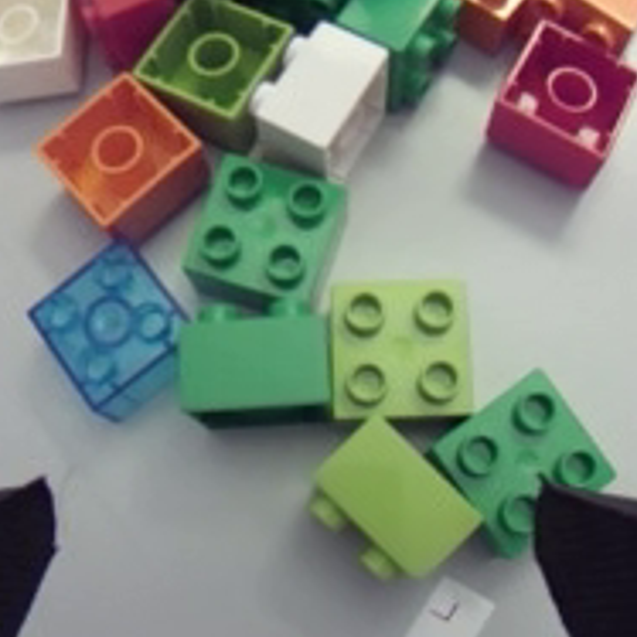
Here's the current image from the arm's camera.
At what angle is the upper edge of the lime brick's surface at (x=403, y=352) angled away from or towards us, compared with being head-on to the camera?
away from us by 13°

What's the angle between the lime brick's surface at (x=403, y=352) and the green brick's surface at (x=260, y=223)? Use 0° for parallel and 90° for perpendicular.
1°

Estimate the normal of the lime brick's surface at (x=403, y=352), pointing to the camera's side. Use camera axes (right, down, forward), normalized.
(-0.01, -0.27, -0.96)

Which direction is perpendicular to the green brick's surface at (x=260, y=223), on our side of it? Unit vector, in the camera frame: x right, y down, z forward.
(-0.01, -0.24, -0.97)

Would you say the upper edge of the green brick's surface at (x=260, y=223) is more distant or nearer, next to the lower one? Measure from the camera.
more distant

